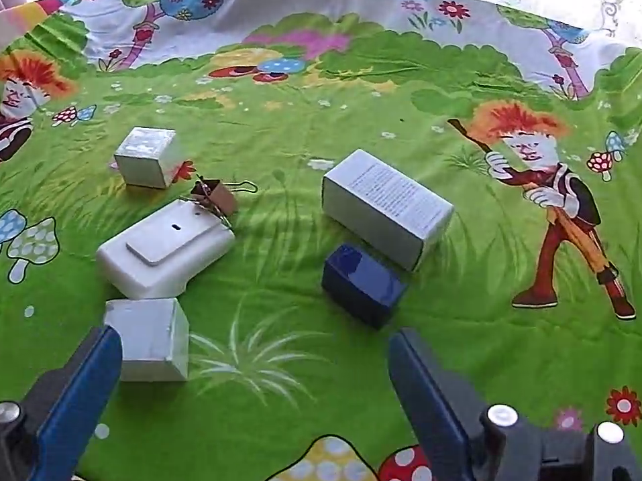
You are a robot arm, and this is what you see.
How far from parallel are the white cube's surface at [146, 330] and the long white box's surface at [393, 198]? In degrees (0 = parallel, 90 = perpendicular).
1°
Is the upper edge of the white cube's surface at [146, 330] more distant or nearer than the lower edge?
more distant
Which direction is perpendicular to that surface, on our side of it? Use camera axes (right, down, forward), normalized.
(0.04, -0.62, -0.78)
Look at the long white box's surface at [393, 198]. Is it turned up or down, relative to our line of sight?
up
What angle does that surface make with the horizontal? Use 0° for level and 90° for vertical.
1°
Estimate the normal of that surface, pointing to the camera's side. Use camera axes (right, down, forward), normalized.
(0.03, -0.61, -0.79)
